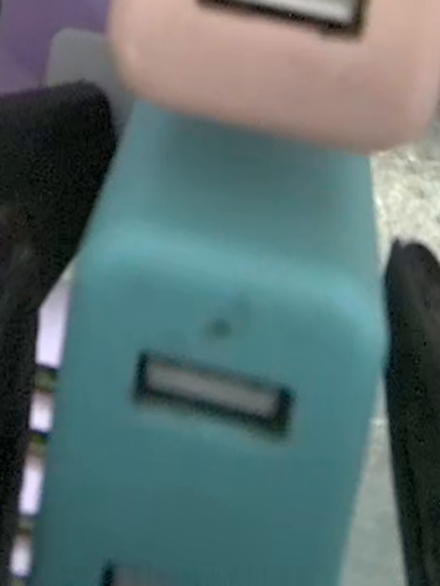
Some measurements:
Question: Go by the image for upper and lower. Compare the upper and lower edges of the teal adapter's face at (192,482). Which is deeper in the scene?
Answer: Lower

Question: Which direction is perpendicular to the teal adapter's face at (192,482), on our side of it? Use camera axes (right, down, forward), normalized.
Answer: [-0.11, 0.56, -0.82]

